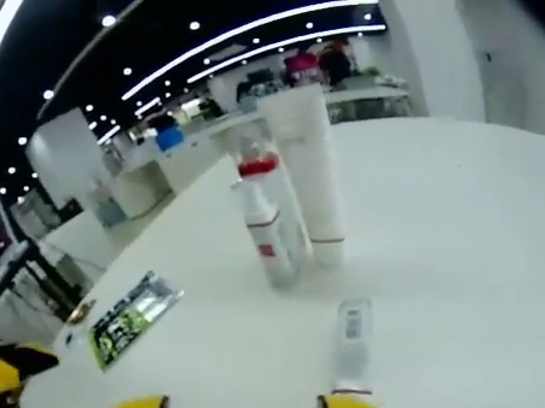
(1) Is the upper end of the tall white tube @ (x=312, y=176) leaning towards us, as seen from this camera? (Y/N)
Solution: Y
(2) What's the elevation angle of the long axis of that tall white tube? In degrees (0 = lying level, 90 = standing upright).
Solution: 87 degrees.
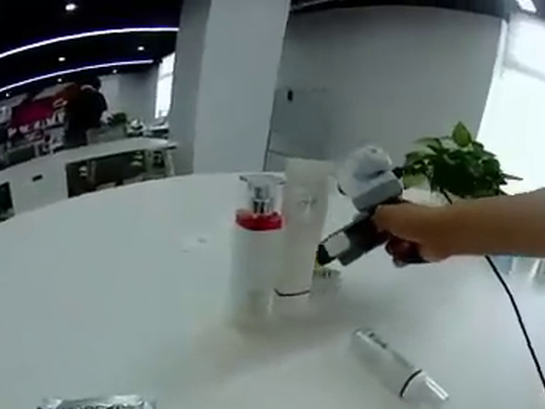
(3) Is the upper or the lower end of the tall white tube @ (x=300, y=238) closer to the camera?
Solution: The upper end.
